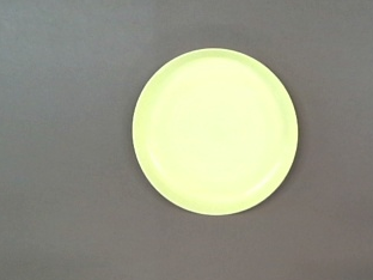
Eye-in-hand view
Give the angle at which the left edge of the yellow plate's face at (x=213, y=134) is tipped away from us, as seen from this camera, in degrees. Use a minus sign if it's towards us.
5
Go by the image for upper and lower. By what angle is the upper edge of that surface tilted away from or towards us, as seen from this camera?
Towards us by 6 degrees.
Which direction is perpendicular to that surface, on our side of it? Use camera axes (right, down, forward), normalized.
x=-0.15, y=0.11, z=-0.98
